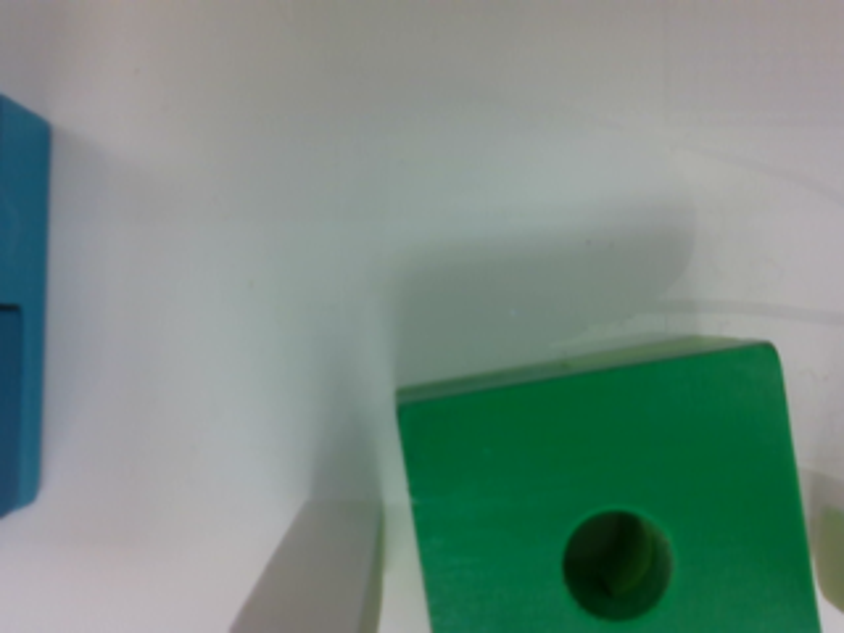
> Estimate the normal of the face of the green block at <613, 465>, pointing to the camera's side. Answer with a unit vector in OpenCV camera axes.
(-0.01, -0.01, -1.00)
